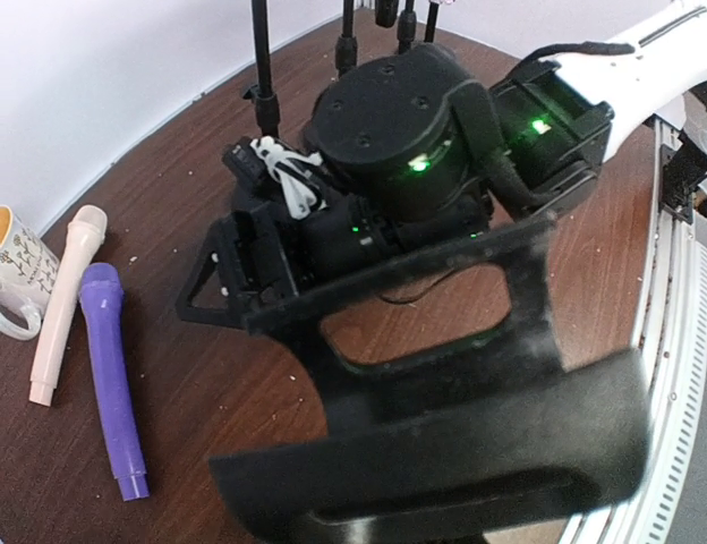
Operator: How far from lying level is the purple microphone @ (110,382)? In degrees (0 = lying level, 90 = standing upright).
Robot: 6°
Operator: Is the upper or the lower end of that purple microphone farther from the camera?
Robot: the upper end
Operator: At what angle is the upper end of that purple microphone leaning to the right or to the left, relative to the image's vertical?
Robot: 9° to the left
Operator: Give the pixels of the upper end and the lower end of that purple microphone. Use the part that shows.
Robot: (99,263) and (137,498)
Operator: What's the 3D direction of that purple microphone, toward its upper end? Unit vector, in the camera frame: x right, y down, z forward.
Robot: x=-0.34, y=-0.86, z=0.39
